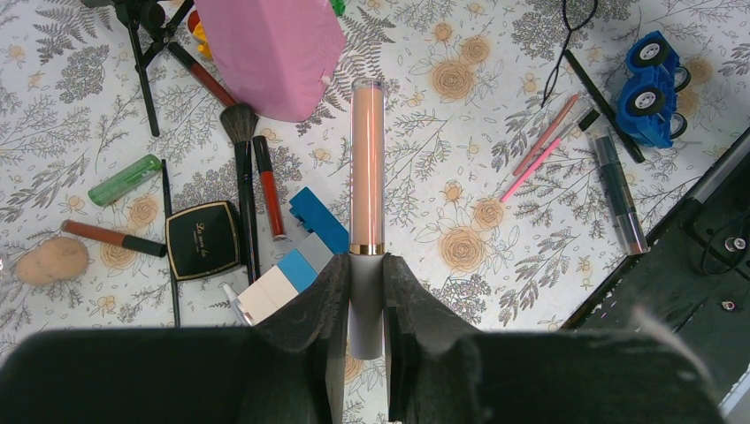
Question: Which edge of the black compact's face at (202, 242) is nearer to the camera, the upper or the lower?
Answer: The lower edge.

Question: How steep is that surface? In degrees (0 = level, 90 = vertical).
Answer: 1°.

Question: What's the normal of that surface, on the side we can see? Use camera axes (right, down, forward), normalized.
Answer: x=-0.05, y=-0.20, z=-0.98

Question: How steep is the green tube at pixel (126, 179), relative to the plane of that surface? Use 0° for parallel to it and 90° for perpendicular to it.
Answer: 3°.

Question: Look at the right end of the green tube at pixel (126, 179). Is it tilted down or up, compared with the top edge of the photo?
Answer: Up.

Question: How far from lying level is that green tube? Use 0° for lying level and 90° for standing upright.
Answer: 3°.

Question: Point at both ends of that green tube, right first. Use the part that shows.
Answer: (158, 159) and (92, 201)

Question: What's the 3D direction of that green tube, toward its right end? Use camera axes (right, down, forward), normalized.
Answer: x=0.81, y=-0.58, z=0.14

